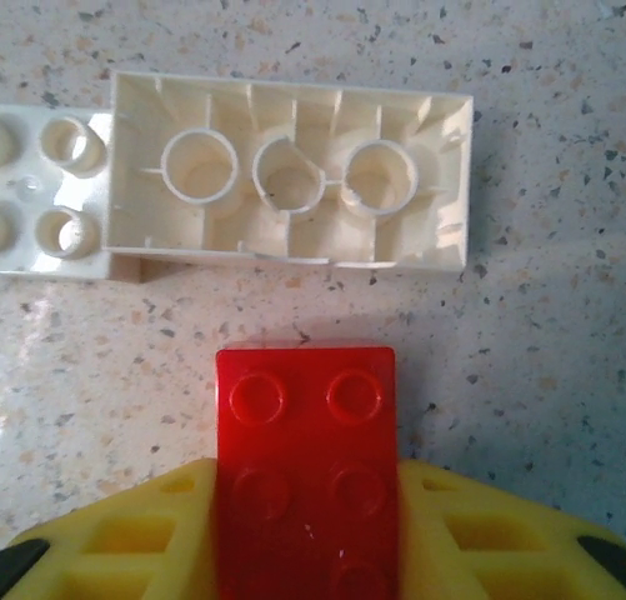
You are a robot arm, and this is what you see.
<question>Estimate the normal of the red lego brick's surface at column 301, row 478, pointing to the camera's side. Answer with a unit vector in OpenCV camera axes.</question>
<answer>[0.05, -0.08, -1.00]</answer>
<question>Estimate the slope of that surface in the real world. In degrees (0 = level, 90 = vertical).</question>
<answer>3°.</answer>
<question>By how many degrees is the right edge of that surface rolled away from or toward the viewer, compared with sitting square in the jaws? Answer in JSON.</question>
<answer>{"direction": "away", "degrees": 2}</answer>
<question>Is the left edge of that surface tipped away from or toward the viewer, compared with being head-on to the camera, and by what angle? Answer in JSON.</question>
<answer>{"direction": "toward", "degrees": 2}</answer>
